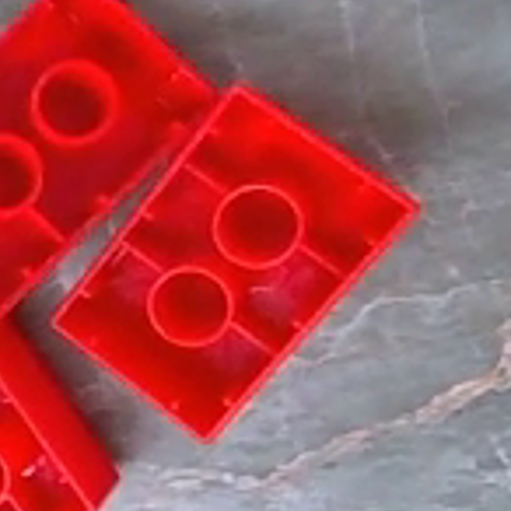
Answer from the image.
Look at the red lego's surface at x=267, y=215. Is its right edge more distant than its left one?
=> nope
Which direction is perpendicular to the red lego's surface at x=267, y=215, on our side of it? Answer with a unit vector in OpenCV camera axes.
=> (-0.20, 0.10, -0.97)
